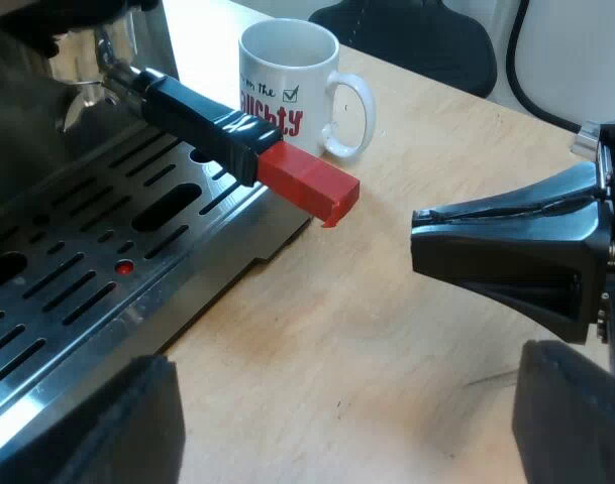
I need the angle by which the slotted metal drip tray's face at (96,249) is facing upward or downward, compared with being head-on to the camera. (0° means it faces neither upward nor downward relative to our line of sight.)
45° up.
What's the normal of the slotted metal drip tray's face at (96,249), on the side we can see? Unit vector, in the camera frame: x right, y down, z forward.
(0.07, -0.70, -0.71)
